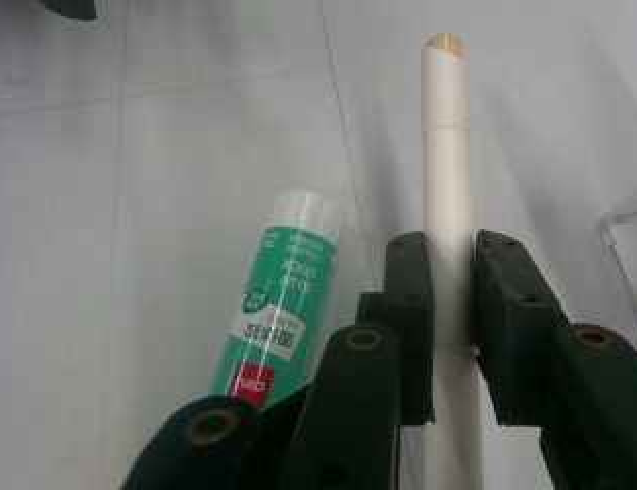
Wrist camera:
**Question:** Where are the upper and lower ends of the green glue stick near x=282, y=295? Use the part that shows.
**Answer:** x=311, y=192 and x=251, y=406

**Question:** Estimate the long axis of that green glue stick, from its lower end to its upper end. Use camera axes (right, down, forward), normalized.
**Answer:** (0.23, -0.90, 0.38)

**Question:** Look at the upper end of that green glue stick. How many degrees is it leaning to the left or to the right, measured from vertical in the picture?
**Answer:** 16 deg right

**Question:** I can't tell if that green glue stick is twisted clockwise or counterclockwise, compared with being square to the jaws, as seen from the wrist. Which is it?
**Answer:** CW

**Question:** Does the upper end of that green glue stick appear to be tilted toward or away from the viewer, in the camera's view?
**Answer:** Away

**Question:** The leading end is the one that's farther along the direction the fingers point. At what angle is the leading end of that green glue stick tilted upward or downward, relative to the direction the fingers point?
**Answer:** 47 deg up

